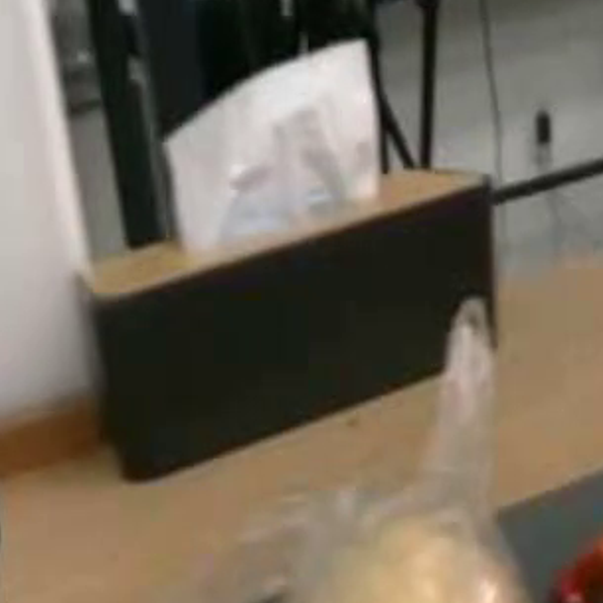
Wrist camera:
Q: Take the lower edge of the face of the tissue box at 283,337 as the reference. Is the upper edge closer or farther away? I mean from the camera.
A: Closer.
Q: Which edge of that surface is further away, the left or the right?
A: Right.
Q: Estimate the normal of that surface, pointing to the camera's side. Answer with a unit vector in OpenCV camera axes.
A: (0.33, 0.23, -0.91)
